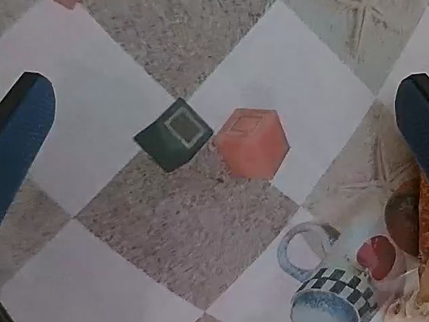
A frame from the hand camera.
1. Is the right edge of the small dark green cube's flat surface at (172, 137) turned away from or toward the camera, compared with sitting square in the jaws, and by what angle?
Away from the camera by 16 degrees
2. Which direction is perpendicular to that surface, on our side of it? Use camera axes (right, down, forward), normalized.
x=0.27, y=0.13, z=-0.95
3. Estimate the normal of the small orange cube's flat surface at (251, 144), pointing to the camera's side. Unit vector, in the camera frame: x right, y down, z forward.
x=0.27, y=0.13, z=-0.95
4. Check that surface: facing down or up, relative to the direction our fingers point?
Up
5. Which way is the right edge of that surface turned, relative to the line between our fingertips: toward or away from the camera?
Away from the camera
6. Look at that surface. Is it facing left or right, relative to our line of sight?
Right
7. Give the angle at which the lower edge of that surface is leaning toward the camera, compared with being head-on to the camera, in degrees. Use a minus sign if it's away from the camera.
-5
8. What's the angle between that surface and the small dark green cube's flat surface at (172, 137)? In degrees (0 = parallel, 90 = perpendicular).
0 degrees
